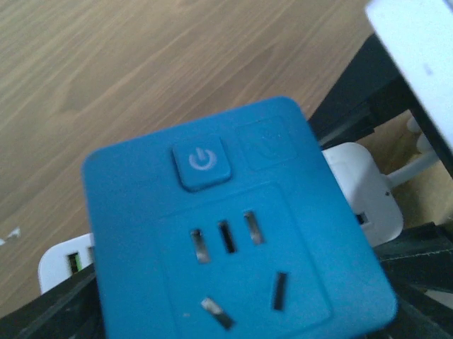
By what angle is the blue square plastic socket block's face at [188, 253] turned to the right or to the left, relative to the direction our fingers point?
right by 4°
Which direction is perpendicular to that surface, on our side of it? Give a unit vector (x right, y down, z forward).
[0.04, -0.33, -0.94]
